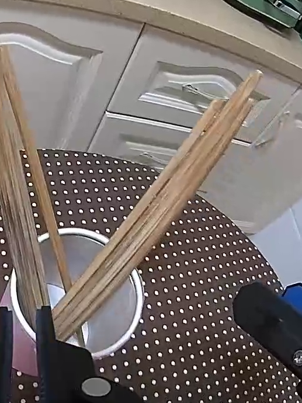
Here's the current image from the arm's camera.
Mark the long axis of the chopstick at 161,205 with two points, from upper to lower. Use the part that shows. 256,69 and 53,333
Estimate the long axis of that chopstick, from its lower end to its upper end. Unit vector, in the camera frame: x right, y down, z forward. (0.61, -0.77, -0.18)
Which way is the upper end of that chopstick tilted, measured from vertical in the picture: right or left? Right.
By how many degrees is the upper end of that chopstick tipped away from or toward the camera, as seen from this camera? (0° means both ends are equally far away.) 13° toward.
